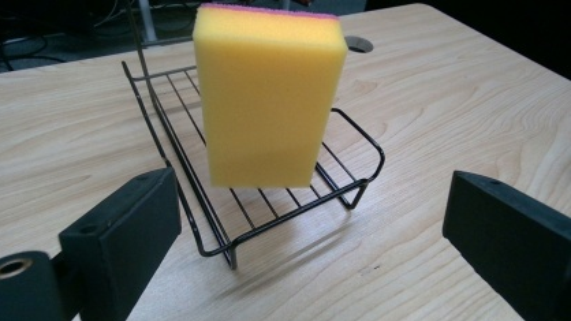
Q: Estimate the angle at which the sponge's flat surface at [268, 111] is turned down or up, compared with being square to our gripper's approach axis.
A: down by 32 deg
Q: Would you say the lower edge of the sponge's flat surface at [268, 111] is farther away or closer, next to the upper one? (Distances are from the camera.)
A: farther away
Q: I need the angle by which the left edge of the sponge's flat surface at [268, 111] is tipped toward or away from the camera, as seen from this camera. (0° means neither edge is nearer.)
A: toward by 5 deg
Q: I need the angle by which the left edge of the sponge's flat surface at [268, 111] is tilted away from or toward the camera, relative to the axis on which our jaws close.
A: toward by 5 deg
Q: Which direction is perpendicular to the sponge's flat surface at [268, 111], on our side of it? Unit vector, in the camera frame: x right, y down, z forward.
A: (0.10, 0.75, -0.66)
